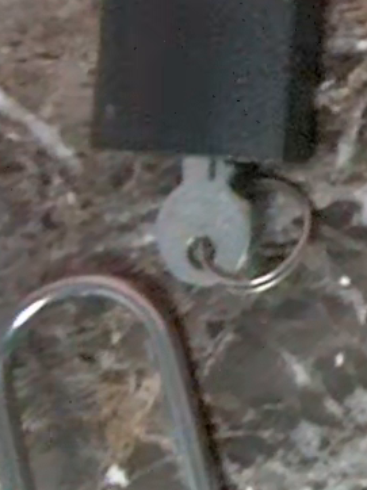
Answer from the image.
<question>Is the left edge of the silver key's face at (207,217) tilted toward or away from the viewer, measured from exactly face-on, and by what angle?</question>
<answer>39° away</answer>
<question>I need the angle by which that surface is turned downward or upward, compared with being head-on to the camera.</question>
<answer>4° down</answer>
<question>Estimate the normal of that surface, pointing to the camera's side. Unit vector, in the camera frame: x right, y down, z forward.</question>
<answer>(-0.64, 0.08, -0.76)</answer>
